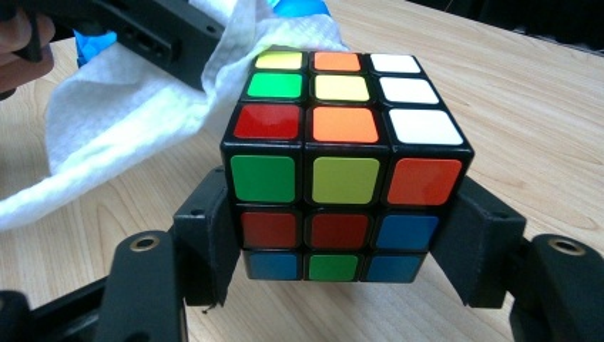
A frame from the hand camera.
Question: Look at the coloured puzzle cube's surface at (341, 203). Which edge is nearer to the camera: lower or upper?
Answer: Upper

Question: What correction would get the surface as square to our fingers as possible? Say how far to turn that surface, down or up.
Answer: Turn it 21° up

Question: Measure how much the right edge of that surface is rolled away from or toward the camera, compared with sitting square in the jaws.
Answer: 0°

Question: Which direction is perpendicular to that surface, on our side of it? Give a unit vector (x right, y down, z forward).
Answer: (0.00, 0.61, -0.79)

